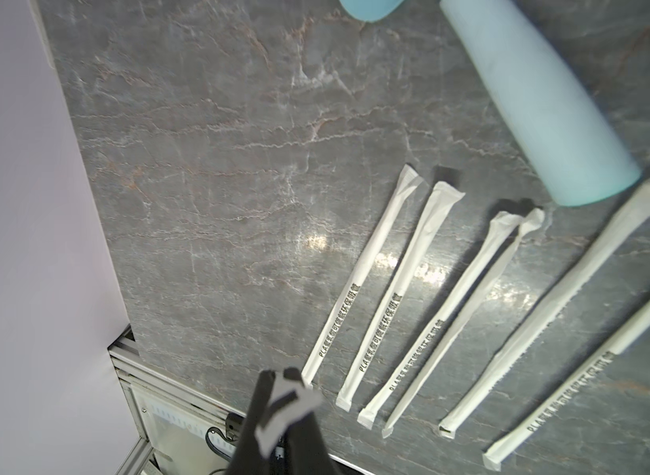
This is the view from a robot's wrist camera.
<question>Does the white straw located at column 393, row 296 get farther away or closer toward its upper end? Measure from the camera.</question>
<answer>Closer.</answer>
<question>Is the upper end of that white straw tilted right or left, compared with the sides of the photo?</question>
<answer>Right.</answer>
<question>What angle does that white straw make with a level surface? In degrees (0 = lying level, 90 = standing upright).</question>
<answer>1°.</answer>
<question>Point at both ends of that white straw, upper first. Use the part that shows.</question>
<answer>column 449, row 183 and column 339, row 407</answer>
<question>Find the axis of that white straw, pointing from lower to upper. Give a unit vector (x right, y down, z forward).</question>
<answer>(0.22, -0.82, -0.53)</answer>
